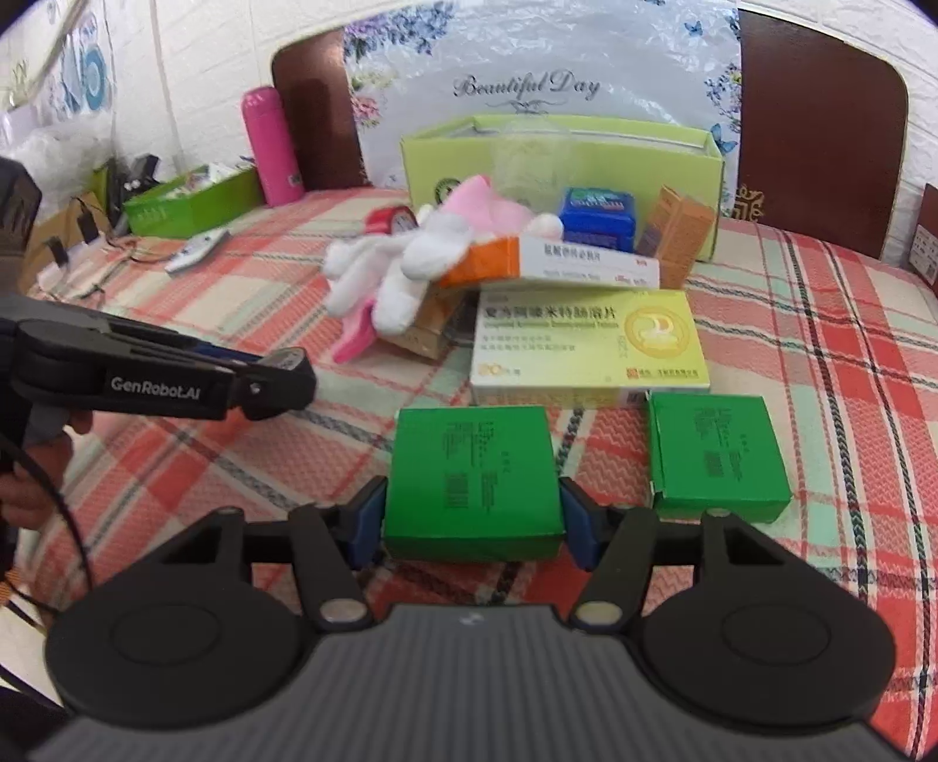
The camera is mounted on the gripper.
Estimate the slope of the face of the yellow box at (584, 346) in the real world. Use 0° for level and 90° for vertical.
14 deg

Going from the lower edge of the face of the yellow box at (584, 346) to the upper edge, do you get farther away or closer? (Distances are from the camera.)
farther away

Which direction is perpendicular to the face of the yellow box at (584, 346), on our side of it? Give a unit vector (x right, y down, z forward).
[-0.13, -0.56, -0.82]

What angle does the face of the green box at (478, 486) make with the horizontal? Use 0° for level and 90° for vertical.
3 deg

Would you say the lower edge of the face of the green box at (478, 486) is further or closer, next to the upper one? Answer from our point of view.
closer

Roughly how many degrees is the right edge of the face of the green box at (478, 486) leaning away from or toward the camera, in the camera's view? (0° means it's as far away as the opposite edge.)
3 deg toward the camera

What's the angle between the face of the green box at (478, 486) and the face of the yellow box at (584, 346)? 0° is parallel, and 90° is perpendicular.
12 deg

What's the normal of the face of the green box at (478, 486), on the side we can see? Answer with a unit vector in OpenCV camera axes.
[-0.07, -0.72, -0.70]

